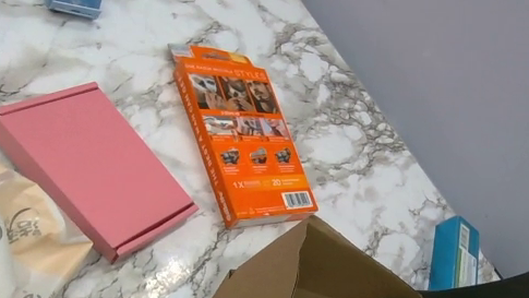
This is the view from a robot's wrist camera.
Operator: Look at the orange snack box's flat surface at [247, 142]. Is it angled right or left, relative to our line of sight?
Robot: right
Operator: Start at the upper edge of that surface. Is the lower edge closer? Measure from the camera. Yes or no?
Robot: yes
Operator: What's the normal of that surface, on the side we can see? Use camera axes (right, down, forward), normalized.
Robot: (0.47, -0.52, -0.71)
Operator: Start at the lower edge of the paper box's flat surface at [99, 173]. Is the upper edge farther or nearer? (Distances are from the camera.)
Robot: farther
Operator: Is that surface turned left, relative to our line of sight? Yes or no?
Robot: no
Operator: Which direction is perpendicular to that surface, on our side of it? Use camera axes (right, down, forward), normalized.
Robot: (0.49, -0.52, -0.70)
